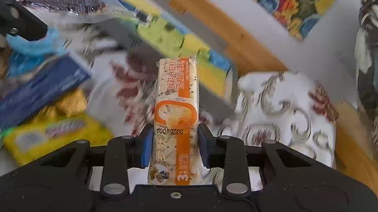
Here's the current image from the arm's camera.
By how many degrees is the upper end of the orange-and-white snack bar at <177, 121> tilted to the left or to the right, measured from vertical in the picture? right by 2 degrees
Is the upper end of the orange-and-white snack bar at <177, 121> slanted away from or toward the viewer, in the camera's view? away
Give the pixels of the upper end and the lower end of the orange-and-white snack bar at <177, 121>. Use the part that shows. <179, 56> and <175, 185>
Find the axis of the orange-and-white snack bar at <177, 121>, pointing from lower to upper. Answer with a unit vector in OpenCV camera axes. x=0.00, y=-0.84, z=0.54
